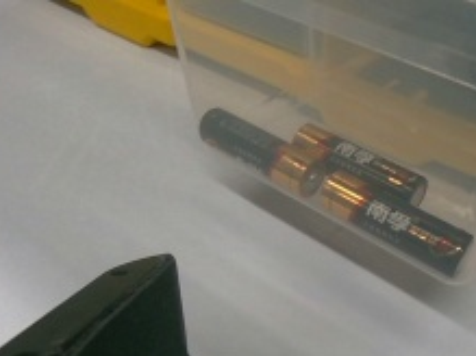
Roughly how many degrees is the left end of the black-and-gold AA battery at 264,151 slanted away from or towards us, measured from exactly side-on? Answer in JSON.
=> {"direction": "away", "degrees": 37}
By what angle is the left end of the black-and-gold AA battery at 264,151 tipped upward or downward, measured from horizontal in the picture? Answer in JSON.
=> {"direction": "up", "degrees": 28}
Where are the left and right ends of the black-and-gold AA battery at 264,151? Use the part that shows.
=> 202,118 and 321,182
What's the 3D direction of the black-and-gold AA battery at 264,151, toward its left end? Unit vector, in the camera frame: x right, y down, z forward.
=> x=-0.69, y=-0.40, z=0.61
